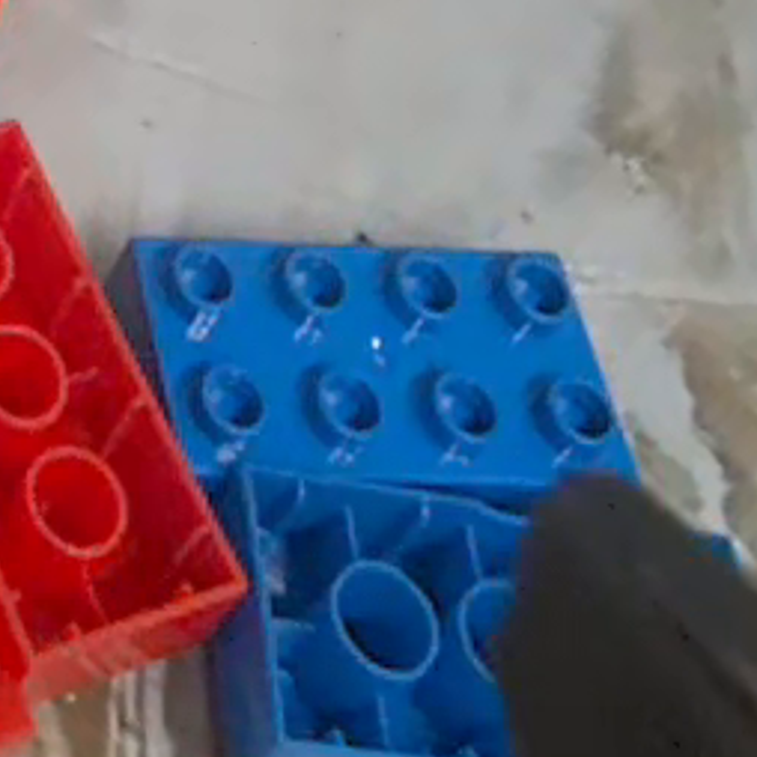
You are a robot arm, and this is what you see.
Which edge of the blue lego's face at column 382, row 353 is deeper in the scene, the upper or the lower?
The upper edge
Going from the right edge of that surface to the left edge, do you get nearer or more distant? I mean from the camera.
Nearer
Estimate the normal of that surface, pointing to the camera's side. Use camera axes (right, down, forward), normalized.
[0.35, -0.45, -0.82]
